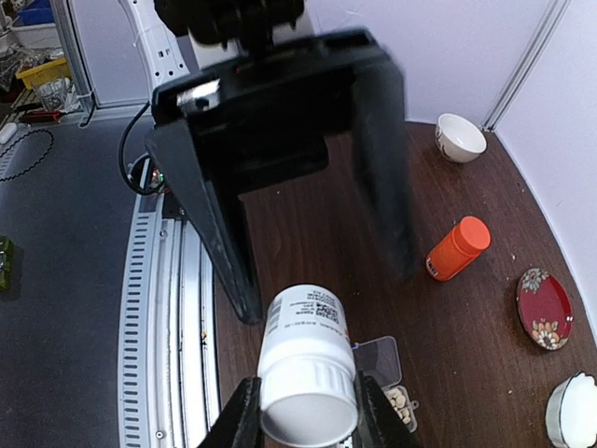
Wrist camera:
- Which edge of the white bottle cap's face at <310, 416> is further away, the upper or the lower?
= lower
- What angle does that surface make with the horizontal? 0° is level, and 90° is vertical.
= 44 degrees
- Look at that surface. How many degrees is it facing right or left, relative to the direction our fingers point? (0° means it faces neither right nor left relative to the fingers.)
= 0 degrees
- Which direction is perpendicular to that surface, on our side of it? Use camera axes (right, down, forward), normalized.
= (-0.02, 0.18, -0.98)
